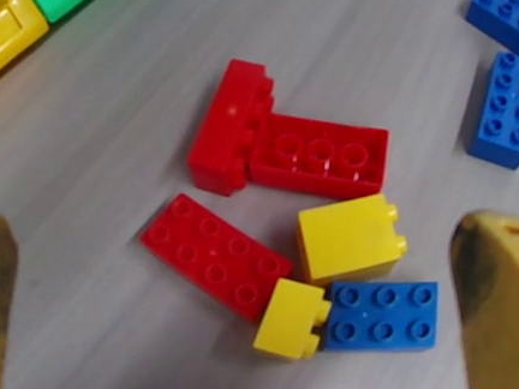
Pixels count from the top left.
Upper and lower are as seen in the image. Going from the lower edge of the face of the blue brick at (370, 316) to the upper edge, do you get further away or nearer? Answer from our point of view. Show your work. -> Normal (right, down, forward): [-0.01, -0.40, -0.92]
Result: further away
